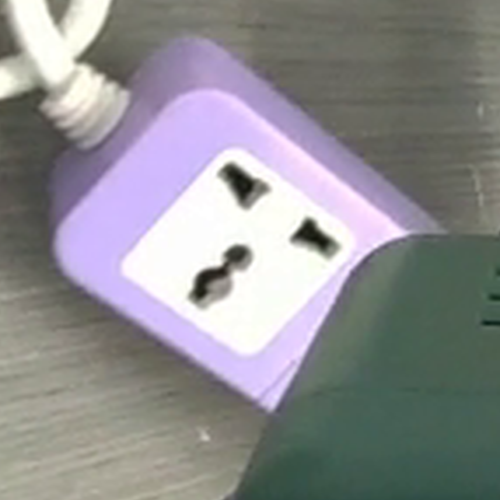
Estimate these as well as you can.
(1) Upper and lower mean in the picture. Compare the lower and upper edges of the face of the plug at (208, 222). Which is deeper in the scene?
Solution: The lower edge
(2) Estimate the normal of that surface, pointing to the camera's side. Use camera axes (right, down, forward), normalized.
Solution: x=0.13, y=0.26, z=-0.96
